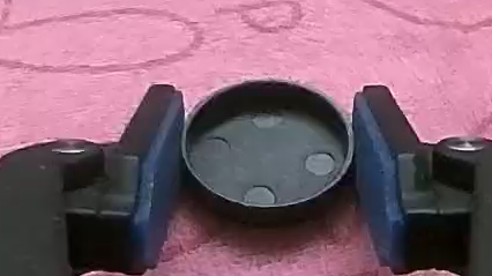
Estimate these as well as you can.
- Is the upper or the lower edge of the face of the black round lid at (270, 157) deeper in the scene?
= upper
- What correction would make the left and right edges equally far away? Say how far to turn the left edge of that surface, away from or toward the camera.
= turn it 1° toward the camera
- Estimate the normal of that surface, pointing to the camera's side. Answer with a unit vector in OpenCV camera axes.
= x=-0.03, y=-0.53, z=-0.85
